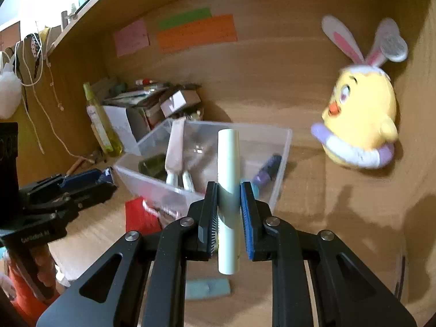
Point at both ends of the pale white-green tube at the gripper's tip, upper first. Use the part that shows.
<229, 129> and <229, 274>
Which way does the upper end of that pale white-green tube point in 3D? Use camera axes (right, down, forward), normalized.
(0.01, -0.99, 0.12)
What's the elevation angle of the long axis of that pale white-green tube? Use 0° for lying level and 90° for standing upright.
41 degrees
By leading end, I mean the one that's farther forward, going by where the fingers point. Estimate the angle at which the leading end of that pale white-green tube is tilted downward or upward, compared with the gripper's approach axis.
62 degrees upward
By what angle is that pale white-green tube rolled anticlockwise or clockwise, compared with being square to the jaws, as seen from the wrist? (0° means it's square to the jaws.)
0 degrees
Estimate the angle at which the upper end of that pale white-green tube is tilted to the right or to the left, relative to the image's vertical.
0 degrees
